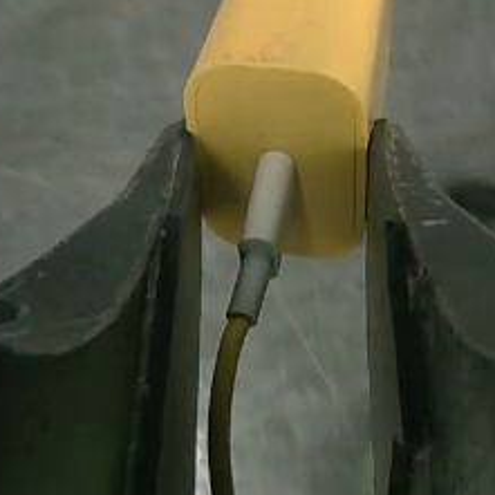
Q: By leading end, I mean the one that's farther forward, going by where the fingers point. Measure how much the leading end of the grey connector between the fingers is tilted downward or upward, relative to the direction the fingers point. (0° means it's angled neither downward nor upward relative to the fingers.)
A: downward by 8 degrees
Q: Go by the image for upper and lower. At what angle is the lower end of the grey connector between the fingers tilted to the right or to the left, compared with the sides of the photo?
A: to the left by 12 degrees
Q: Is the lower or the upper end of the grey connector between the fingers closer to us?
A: the lower end
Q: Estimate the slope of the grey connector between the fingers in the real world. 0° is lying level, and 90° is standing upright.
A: 24 degrees
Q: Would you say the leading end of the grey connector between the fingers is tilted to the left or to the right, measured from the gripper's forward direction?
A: to the right
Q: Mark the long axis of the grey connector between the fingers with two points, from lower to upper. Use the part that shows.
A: (x=244, y=318) and (x=280, y=152)
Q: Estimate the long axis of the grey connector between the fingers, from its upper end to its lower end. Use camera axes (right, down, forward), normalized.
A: [-0.19, 0.82, -0.53]
